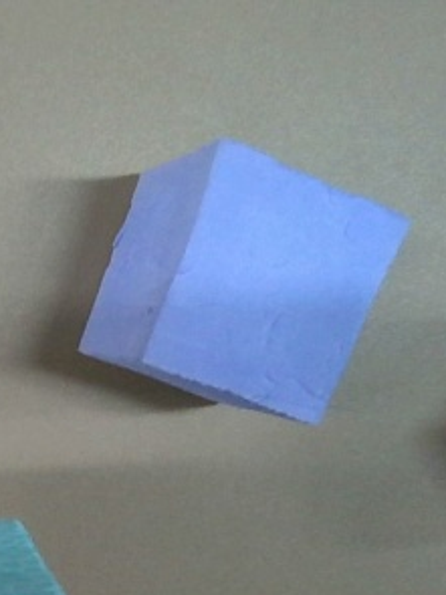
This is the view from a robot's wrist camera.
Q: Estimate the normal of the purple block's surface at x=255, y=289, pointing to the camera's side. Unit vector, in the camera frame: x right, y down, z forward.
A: [0.43, 0.03, -0.90]
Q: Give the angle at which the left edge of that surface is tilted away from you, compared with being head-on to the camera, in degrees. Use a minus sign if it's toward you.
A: -28
